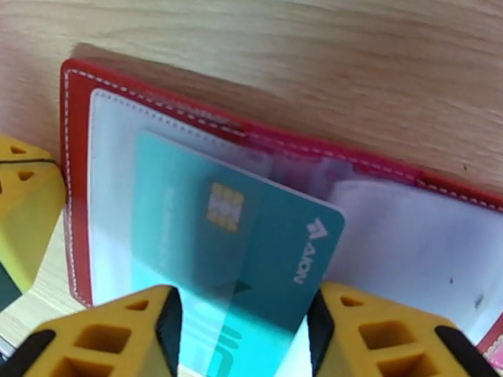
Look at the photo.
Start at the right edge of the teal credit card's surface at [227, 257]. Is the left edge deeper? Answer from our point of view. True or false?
true
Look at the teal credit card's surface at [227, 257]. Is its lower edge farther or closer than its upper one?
farther
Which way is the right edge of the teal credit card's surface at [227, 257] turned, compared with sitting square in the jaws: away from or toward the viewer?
toward the viewer
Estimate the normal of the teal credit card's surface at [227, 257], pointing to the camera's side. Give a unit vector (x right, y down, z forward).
[-0.42, 0.35, -0.84]
